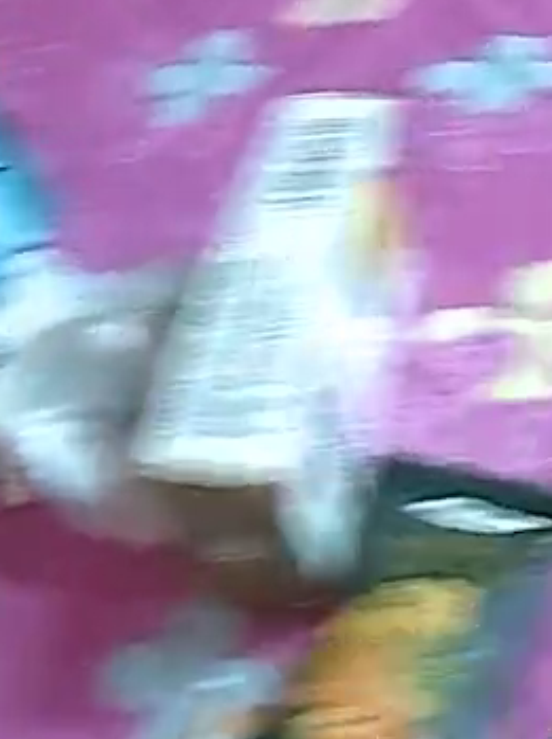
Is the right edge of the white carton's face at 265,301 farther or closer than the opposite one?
closer

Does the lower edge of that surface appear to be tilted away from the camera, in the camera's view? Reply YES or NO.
NO

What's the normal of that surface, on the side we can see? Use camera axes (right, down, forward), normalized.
(-0.21, -0.62, -0.76)

